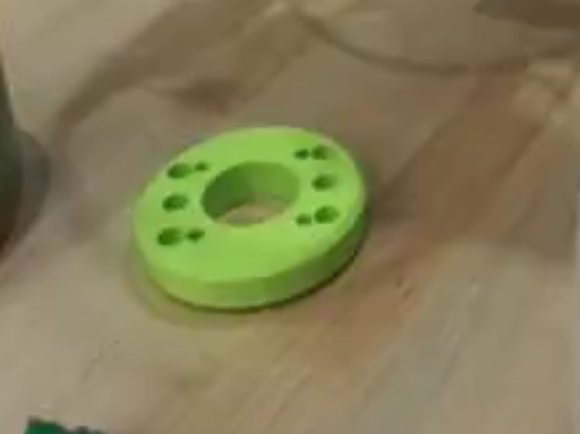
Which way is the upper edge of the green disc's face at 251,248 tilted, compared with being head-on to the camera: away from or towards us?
away

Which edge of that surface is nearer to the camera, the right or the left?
right

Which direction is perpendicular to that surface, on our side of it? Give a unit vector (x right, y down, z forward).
x=-0.13, y=-0.72, z=-0.68

